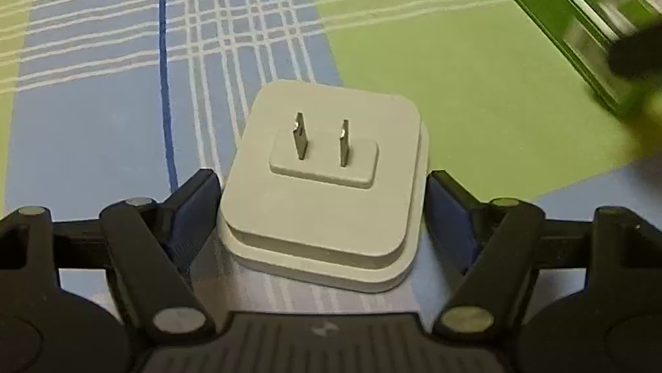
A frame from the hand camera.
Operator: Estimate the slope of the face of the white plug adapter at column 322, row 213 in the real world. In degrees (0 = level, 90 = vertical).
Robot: 0°.
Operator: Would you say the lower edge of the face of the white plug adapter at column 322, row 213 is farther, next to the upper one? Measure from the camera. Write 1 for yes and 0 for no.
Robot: 0
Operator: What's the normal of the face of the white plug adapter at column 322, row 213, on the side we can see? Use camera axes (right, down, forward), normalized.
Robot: x=0.00, y=-0.37, z=-0.93
